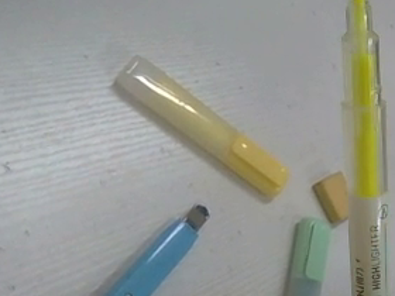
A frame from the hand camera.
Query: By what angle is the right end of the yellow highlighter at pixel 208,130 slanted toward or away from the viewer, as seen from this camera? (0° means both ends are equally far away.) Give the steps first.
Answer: Ends: right 283,187; left 124,66
Axis, left to right (right, down, forward): x=0.80, y=0.59, z=0.11
Result: Away by 7 degrees.
